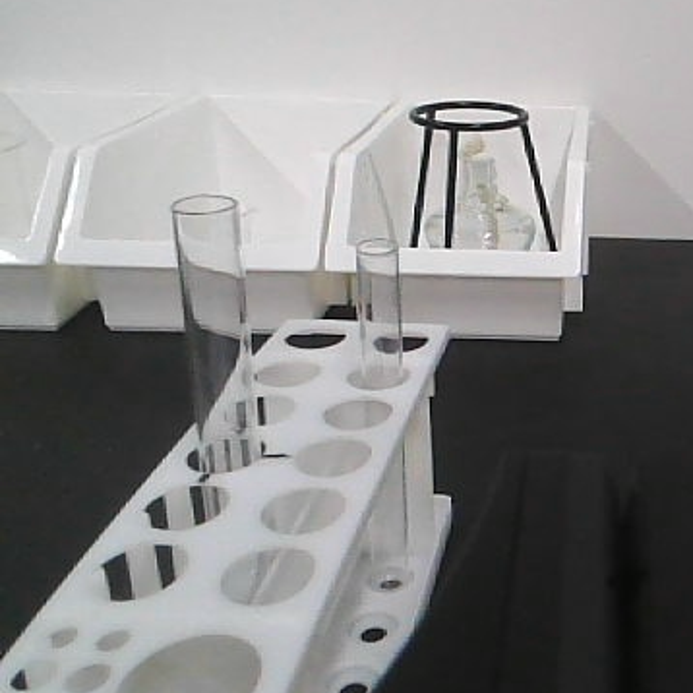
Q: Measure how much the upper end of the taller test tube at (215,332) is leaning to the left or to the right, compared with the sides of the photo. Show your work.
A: Ends: upper (199,194); lower (231,470)
Result: 7 degrees left.
